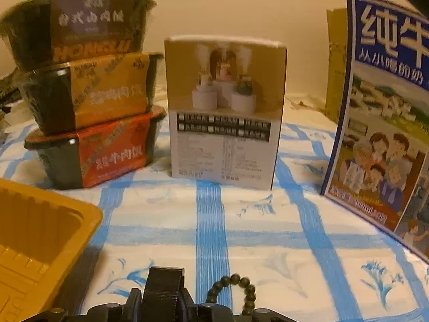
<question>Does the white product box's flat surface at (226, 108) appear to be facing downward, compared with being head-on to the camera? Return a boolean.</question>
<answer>true</answer>
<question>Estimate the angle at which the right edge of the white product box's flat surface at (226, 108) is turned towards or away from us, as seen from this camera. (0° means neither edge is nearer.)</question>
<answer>towards by 5°</answer>
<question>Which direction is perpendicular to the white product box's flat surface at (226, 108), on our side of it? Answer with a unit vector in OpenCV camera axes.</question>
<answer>(-0.14, 0.39, -0.91)</answer>
